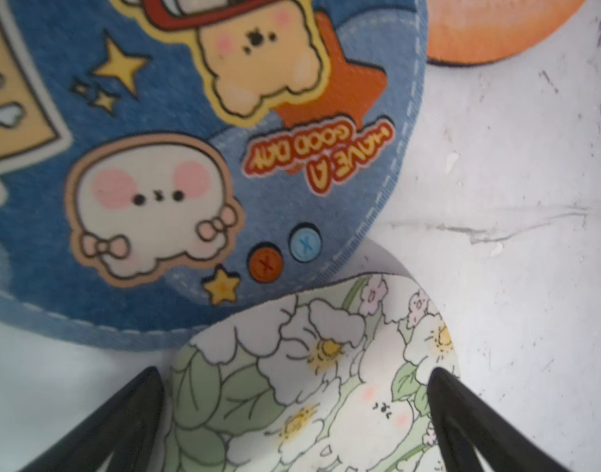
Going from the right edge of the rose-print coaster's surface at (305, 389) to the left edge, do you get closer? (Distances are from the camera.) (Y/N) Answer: Y
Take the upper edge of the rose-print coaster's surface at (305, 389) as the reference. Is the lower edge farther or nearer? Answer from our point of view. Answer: Farther.
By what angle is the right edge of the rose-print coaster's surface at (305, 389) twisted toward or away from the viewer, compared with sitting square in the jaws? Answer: 20 degrees away from the viewer.
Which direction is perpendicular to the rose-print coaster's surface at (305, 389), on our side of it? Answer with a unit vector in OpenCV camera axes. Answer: [0.34, 0.16, -0.93]
